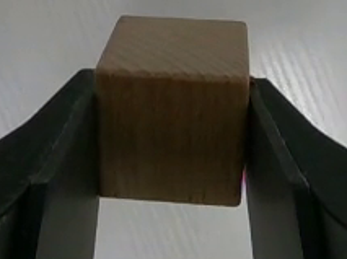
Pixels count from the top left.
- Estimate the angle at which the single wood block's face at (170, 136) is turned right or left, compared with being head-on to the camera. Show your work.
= Normal (right, down, forward): (-0.10, 0.54, -0.84)
Result: left by 7 degrees
